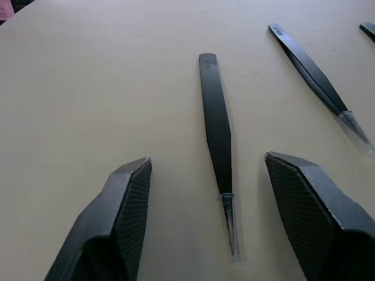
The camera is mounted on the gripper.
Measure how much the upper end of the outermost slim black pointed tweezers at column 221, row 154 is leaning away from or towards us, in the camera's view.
39° away from us
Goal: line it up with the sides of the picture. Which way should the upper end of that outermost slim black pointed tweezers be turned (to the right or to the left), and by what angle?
turn it 8° to the right
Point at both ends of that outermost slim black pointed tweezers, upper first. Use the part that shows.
column 207, row 53 and column 235, row 261
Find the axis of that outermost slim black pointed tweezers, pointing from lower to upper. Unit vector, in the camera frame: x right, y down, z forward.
[-0.03, -0.81, 0.59]
